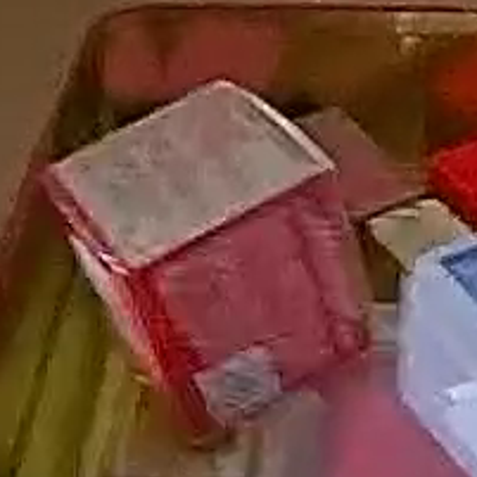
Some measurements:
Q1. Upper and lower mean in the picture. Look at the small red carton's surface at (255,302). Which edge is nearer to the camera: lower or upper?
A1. The upper edge.

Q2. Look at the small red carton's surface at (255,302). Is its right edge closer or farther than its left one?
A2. Farther.

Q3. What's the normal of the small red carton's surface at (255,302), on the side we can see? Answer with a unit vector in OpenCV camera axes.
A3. [0.41, 0.44, -0.80]

